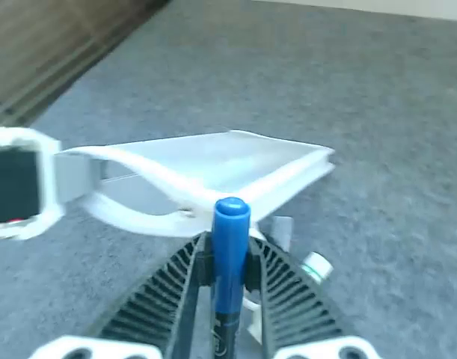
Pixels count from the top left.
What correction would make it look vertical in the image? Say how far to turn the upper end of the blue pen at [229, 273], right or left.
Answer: turn it left by 4 degrees
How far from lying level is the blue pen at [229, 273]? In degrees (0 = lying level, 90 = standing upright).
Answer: 53 degrees
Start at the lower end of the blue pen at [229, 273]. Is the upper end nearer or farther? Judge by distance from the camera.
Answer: nearer
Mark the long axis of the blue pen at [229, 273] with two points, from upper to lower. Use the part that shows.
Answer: [234, 197] and [223, 358]
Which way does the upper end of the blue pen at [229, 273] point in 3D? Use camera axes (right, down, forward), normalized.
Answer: (0.05, -0.92, -0.39)
